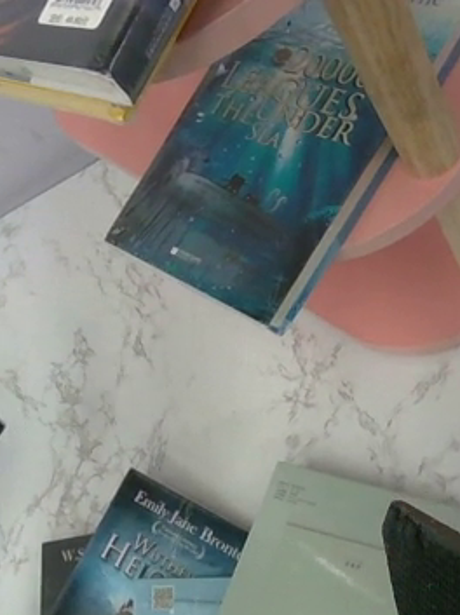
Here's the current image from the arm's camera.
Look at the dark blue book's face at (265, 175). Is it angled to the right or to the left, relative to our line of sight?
To the left
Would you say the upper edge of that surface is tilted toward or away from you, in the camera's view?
Away from me
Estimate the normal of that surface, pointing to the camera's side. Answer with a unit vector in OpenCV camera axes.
[-0.48, -0.39, -0.79]
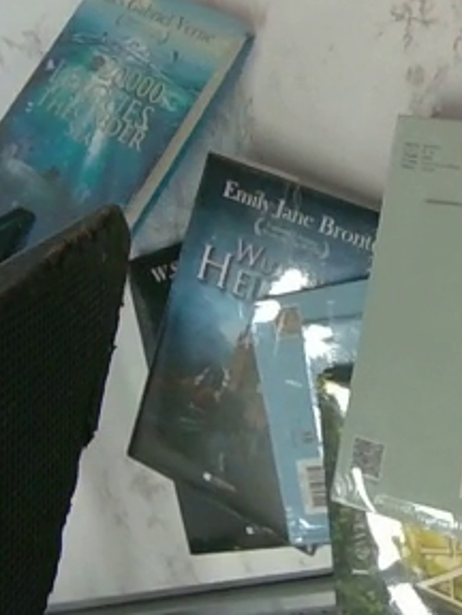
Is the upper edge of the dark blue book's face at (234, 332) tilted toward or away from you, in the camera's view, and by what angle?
11° toward me
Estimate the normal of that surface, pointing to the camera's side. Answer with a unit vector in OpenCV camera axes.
[-0.54, 0.14, -0.83]
